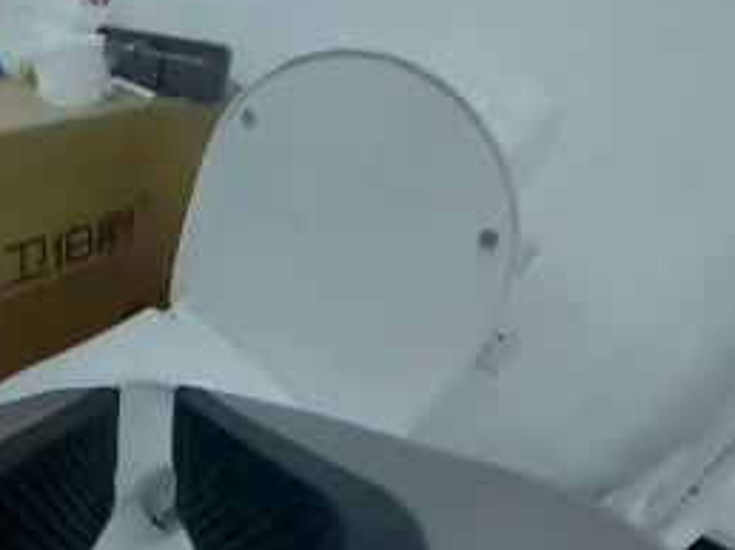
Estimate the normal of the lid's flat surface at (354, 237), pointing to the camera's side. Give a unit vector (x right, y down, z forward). (-0.37, 0.31, -0.88)
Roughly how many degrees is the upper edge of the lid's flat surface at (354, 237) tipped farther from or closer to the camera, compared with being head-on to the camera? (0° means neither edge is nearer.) Closer by 15°.
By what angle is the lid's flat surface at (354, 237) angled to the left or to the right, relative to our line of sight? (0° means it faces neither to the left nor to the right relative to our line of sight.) Left by 24°.
